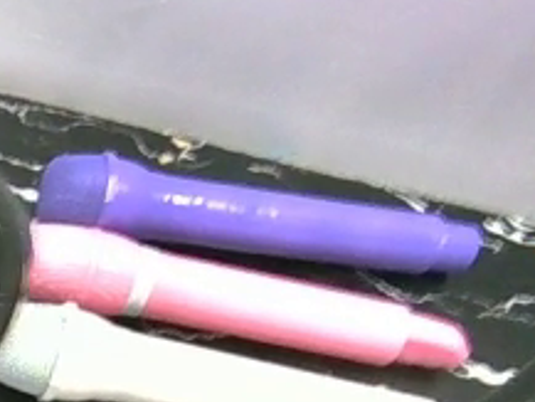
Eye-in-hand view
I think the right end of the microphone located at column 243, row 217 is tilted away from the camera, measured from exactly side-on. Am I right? yes
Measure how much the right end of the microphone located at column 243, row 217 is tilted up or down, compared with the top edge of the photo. 9° down
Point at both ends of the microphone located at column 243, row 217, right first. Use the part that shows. column 478, row 253 and column 40, row 186
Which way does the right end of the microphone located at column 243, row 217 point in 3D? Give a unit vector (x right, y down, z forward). [0.89, 0.21, 0.40]
